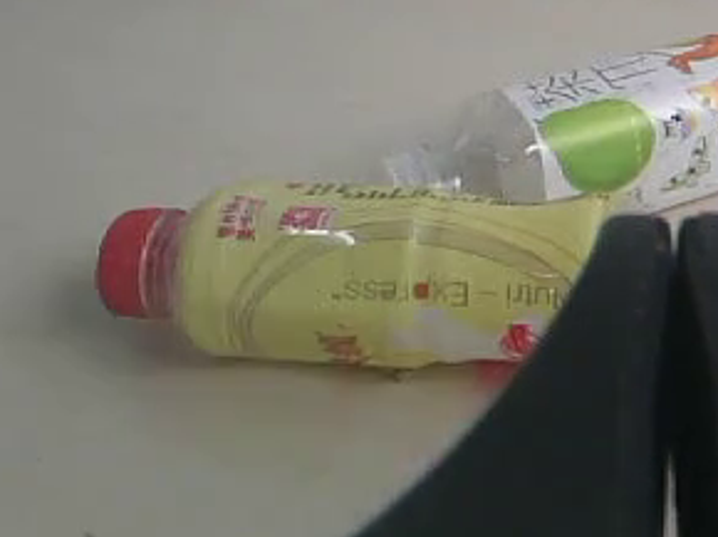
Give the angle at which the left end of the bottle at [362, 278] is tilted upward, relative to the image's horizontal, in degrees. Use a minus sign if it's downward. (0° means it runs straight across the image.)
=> 0
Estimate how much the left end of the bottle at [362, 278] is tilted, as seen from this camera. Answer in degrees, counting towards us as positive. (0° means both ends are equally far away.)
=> -22
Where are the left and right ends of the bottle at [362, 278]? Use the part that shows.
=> [96, 279] and [604, 278]
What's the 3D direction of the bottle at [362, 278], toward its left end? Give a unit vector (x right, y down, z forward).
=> x=-0.93, y=-0.03, z=0.37
